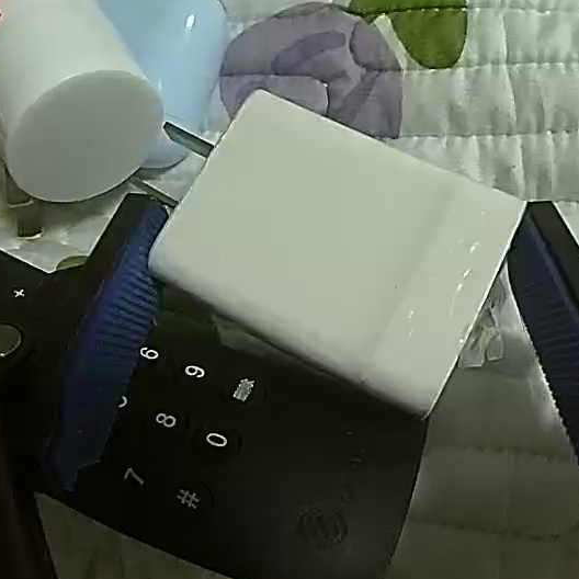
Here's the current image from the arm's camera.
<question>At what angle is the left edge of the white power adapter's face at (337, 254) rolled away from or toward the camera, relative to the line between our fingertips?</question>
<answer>4° away</answer>
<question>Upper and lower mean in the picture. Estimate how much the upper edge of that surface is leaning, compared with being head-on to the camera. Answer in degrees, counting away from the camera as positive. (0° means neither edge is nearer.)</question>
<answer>17</answer>
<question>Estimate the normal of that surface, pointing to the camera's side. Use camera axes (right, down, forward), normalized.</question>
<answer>[-0.13, -0.25, -0.96]</answer>
